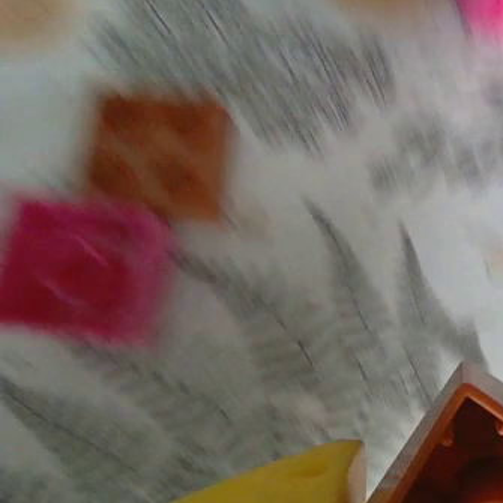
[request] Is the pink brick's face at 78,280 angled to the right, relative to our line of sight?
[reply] No.
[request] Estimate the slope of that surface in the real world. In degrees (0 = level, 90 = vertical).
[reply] 2°.
